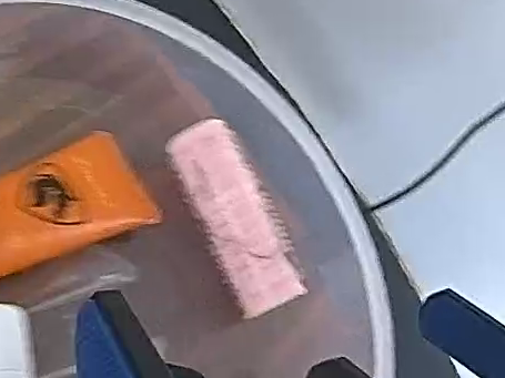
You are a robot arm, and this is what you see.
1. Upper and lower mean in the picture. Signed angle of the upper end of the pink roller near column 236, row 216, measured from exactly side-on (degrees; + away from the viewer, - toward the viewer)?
6
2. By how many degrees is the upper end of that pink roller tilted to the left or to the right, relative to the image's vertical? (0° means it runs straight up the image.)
left by 25°
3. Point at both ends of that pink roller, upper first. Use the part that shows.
column 191, row 125 and column 277, row 309
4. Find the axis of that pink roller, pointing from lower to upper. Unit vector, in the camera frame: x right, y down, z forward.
x=-0.46, y=-0.88, z=0.13
